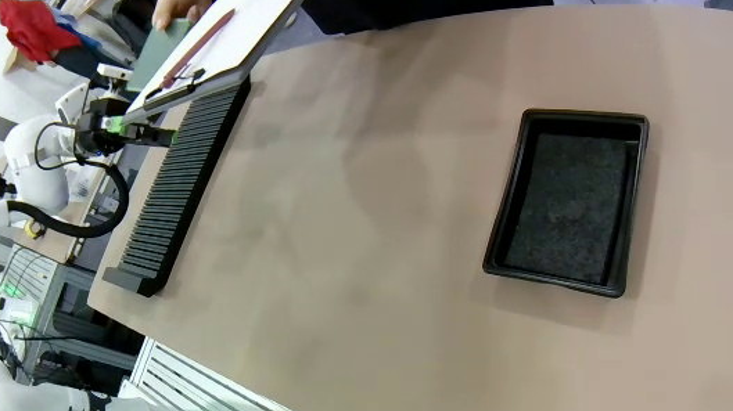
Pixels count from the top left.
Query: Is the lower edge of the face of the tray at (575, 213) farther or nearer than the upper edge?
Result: nearer
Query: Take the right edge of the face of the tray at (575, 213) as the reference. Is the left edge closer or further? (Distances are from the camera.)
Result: further
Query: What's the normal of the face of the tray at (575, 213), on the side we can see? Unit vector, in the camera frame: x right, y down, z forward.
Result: (-0.55, -0.46, -0.70)
